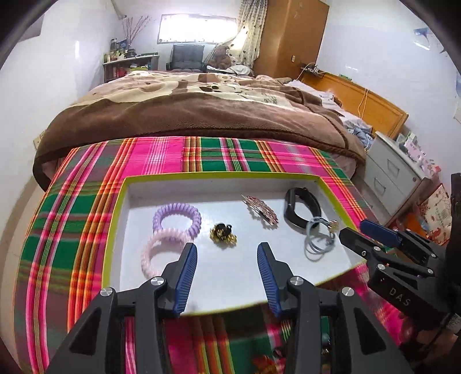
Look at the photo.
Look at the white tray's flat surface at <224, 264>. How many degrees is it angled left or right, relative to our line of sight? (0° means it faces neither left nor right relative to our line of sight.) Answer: 8 deg right
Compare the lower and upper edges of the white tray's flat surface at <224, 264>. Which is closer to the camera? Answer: Lower
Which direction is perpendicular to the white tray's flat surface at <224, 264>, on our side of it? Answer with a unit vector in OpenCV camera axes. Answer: x=0.16, y=-0.72, z=-0.68
